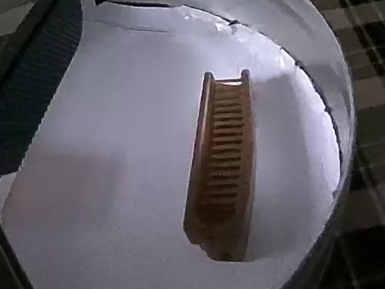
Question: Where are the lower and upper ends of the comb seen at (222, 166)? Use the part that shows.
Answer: (216, 261) and (228, 69)

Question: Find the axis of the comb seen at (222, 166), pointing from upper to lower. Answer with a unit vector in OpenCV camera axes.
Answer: (-0.10, 0.80, -0.59)

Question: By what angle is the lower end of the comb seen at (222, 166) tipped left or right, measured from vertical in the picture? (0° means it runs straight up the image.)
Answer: Left by 3°

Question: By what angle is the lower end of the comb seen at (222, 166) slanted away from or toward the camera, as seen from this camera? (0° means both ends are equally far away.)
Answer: Toward the camera by 35°

